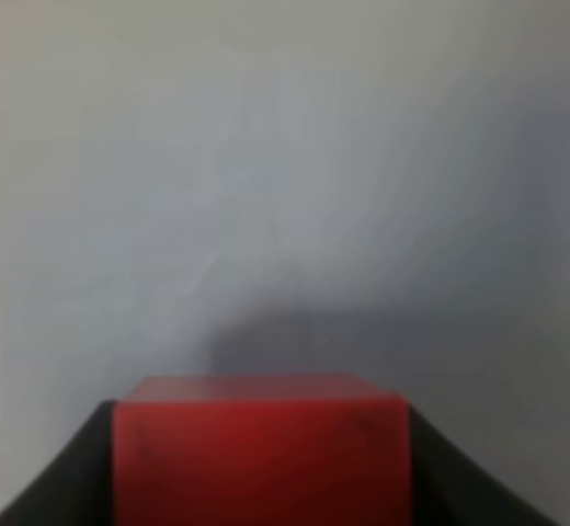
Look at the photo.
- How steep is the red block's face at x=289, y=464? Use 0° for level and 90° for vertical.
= 12 deg
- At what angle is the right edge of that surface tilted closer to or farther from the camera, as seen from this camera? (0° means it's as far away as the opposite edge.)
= farther from the camera by 7 deg
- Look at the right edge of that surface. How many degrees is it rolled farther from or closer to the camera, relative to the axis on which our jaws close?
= closer to the camera by 1 deg
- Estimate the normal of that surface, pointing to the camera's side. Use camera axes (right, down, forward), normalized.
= [0.12, -0.02, -0.99]
